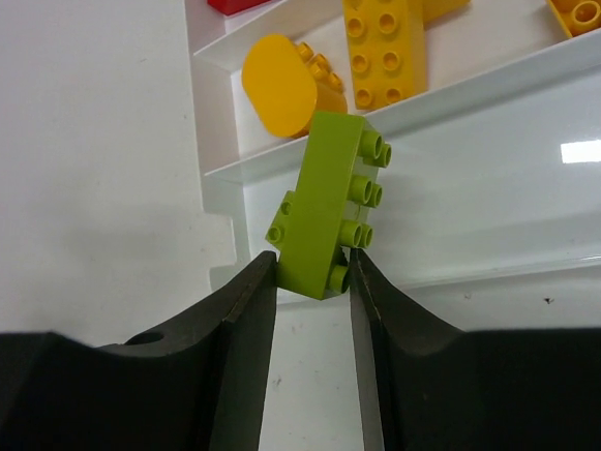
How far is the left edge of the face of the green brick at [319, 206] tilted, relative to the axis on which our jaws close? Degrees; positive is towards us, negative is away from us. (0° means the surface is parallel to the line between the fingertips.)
-18
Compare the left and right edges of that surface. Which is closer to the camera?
Right.
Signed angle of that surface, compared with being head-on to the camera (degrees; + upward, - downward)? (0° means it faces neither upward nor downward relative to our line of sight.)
9
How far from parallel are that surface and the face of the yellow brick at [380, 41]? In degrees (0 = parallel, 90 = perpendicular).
36 deg.
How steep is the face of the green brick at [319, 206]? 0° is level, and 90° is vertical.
14 deg.
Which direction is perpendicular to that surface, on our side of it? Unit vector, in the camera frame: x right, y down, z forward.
[-0.38, -0.10, -0.92]
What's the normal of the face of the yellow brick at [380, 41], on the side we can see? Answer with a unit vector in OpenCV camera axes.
[-0.53, 0.45, -0.72]
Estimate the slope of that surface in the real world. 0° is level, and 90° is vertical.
29 deg.
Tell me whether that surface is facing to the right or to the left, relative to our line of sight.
Left.
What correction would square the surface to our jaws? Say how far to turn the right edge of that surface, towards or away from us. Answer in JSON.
{"turn": "away", "degrees": 29}
